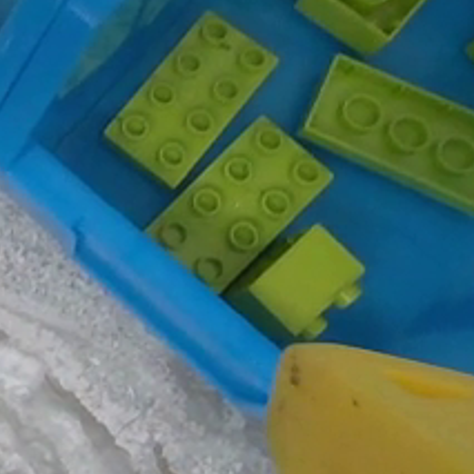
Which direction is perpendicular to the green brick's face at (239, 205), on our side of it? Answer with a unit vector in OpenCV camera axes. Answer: [0.25, -0.16, -0.95]
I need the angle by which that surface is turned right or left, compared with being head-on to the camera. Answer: Right by 15 degrees
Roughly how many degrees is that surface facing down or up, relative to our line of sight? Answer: Up by 12 degrees
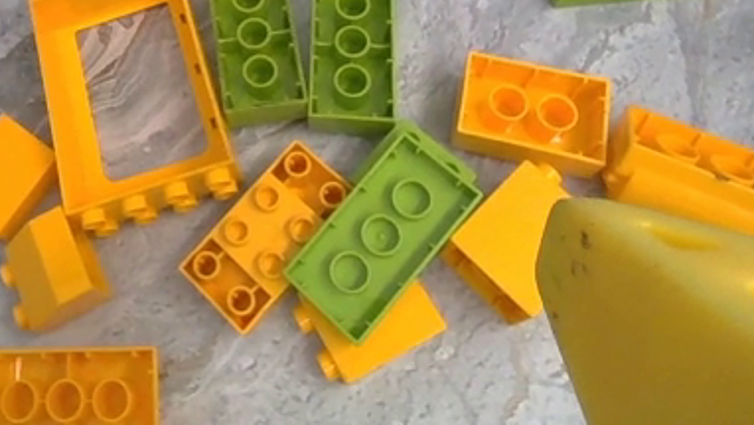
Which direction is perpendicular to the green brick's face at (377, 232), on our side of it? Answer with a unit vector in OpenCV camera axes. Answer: [-0.01, -0.19, -0.98]
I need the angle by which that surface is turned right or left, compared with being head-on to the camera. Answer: Left by 1 degree
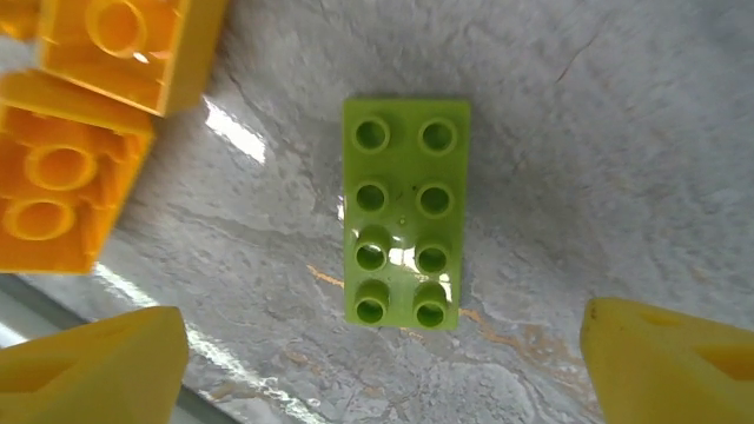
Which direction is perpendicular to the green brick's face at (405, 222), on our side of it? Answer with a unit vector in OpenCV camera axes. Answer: [-0.11, 0.37, -0.92]
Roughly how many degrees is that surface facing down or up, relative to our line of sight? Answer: Down by 23 degrees
